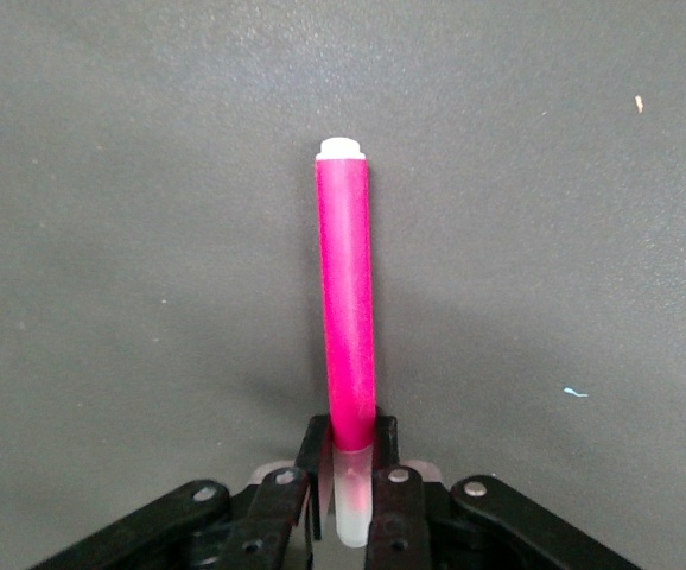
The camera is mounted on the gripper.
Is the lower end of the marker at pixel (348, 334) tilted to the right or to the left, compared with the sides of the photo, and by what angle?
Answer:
to the right by 2°
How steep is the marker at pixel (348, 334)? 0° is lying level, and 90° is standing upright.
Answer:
4°
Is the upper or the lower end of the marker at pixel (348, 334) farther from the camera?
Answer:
the lower end
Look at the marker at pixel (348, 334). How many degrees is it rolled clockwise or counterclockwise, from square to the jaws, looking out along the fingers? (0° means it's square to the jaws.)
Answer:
0°
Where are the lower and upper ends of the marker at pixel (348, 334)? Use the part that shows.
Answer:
(357, 546) and (340, 138)
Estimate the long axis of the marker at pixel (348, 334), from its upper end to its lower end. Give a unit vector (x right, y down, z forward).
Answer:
(0.04, 0.97, 0.22)
